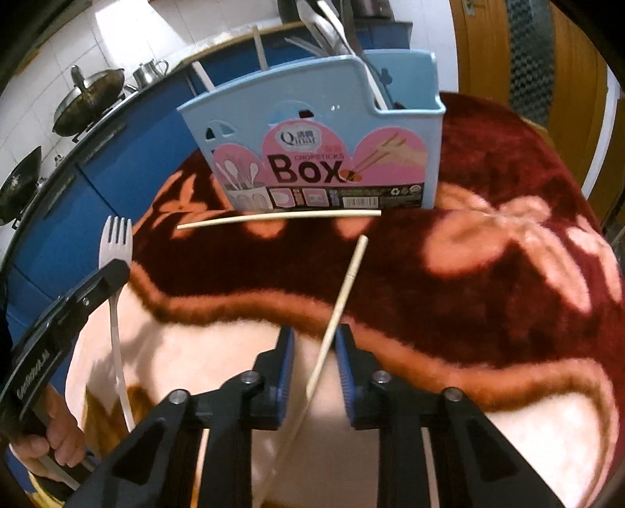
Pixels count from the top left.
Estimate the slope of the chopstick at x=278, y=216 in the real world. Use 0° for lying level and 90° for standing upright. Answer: 2 deg
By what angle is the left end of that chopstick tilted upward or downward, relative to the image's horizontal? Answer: 4 deg down
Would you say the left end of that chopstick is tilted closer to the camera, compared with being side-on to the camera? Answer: no
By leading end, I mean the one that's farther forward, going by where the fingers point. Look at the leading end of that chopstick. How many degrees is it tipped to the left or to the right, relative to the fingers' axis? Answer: 74 deg left
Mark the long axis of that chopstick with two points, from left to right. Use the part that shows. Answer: x=177, y=226 and x=381, y=212
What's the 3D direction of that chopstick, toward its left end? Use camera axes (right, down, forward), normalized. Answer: (-0.96, 0.00, 0.28)
